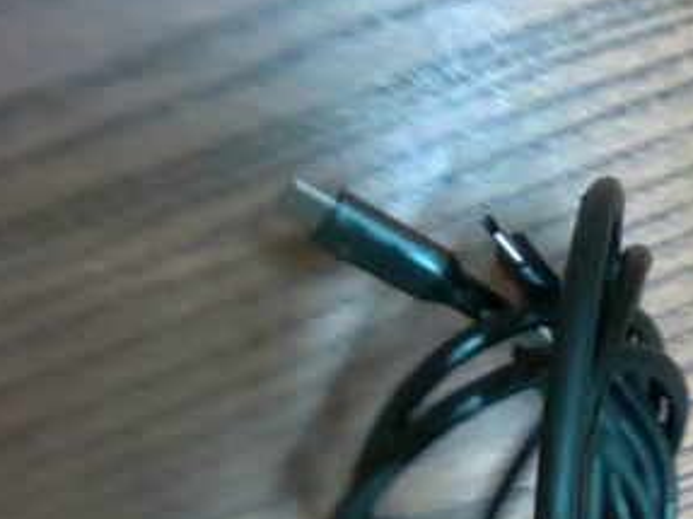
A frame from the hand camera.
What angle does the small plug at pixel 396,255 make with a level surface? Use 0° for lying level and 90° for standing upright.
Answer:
3°
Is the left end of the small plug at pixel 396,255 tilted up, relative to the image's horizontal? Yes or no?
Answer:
Yes
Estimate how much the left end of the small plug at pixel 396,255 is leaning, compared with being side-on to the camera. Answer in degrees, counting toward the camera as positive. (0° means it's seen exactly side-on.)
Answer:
5
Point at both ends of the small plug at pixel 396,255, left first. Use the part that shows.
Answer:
281,193 and 504,313
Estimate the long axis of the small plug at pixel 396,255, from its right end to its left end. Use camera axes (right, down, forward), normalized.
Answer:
[-0.89, -0.46, -0.03]
